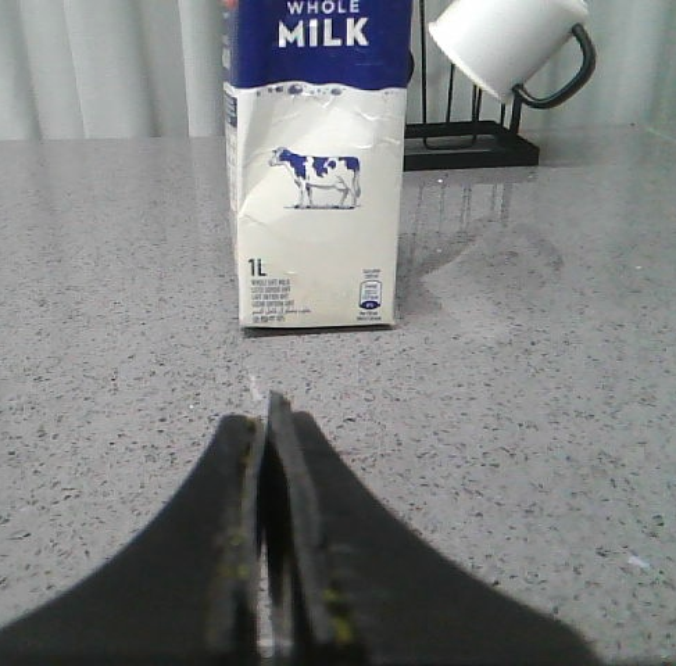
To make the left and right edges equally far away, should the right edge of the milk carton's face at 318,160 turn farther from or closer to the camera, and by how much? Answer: turn it 4 degrees closer to the camera
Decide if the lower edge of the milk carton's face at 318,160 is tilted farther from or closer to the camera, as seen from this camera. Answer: farther from the camera
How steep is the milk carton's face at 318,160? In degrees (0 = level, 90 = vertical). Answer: 87 degrees
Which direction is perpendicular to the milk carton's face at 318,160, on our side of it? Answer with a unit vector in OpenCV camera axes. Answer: [0.09, 0.43, -0.90]
